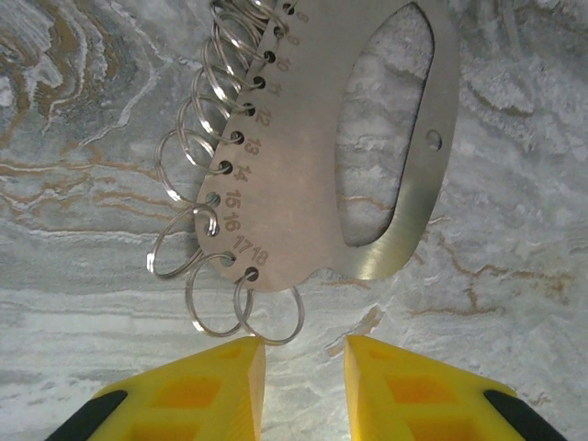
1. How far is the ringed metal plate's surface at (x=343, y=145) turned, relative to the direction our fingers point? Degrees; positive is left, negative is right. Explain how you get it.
Normal (right, down, forward): x=0.35, y=-0.12, z=-0.93
Fingers: x=0.02, y=-0.43, z=0.90
Result: -25
